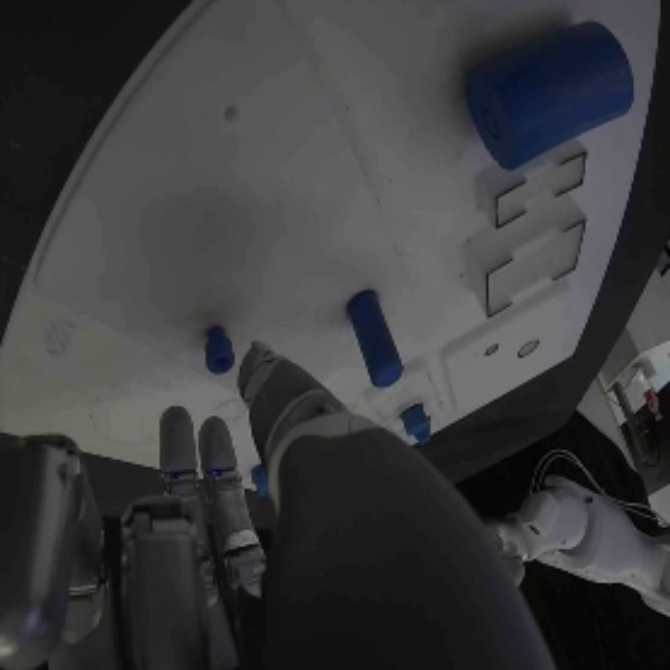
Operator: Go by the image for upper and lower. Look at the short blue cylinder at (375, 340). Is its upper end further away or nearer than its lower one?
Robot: further away
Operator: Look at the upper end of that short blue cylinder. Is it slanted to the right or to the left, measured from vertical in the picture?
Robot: left
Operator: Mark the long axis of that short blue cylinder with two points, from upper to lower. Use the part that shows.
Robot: (358, 294) and (390, 385)
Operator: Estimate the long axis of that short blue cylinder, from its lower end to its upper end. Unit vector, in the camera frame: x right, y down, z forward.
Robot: x=-0.31, y=-0.80, z=0.51
